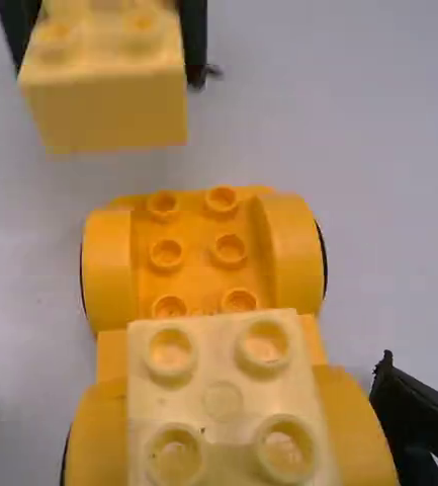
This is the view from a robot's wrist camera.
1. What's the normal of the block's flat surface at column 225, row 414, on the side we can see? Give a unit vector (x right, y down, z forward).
[0.04, -0.57, -0.82]
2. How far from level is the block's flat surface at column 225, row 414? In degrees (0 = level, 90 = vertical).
1 deg
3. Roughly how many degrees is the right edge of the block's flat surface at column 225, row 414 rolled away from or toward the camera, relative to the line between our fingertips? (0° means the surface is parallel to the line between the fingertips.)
Toward by 2 deg
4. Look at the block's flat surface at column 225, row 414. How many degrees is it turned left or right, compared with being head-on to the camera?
Right by 4 deg
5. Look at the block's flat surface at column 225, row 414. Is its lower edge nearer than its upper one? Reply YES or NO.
YES
